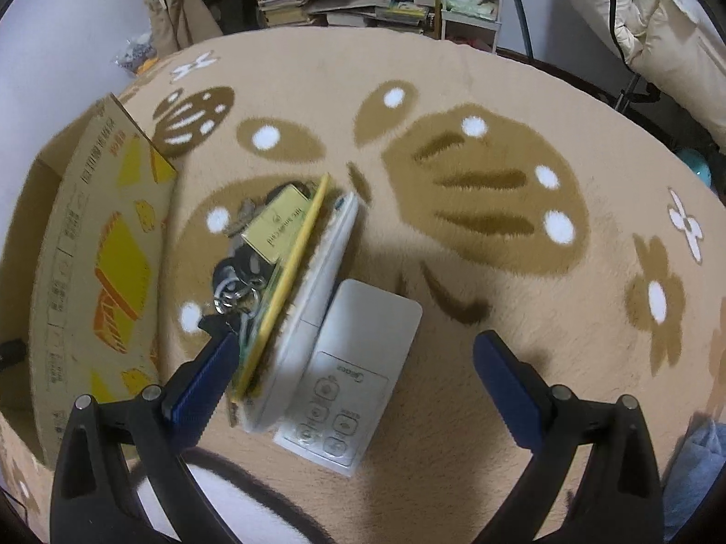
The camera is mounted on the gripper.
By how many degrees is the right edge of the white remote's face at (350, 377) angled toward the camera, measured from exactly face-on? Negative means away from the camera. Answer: 7
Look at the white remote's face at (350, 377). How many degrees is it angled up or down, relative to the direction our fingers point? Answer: Up by 36 degrees
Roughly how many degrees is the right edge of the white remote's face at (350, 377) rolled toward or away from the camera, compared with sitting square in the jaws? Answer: Toward by 6 degrees
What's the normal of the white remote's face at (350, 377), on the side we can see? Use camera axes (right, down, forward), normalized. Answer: (-0.07, -0.30, -0.95)
